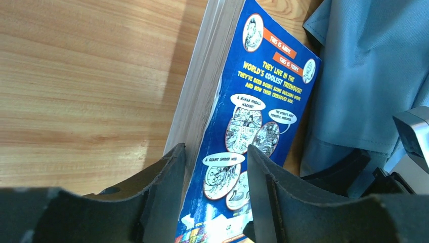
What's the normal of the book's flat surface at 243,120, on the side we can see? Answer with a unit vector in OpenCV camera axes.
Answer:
(0.63, 0.31, -0.71)
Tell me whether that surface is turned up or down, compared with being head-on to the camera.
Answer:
down
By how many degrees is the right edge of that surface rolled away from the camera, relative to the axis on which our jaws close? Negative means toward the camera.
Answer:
40
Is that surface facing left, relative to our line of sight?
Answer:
nope
